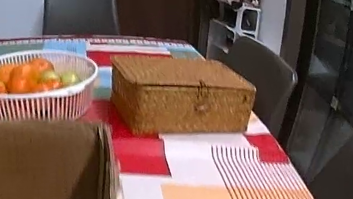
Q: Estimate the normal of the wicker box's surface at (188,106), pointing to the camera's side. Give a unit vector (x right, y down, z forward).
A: (0.39, 0.37, -0.84)
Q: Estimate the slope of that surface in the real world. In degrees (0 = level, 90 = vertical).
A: 87 deg
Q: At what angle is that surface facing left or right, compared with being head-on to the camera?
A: Right by 27 deg
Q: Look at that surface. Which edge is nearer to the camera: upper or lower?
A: The upper edge
